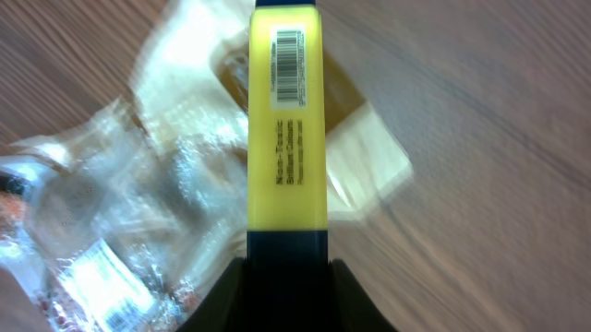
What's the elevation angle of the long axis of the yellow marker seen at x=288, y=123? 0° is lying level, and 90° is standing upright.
17 degrees.

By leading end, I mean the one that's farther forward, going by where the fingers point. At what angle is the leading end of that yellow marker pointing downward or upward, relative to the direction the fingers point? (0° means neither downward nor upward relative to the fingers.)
54 degrees upward.

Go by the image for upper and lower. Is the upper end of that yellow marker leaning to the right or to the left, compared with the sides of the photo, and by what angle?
1 degree to the right.

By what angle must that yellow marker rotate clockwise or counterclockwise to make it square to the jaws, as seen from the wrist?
Turn it 1 degree counterclockwise.

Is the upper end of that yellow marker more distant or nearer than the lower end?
More distant.

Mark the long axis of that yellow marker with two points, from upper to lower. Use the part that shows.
x=291, y=5 and x=286, y=230

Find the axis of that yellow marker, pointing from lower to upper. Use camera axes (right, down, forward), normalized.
x=0.02, y=-0.98, z=0.19

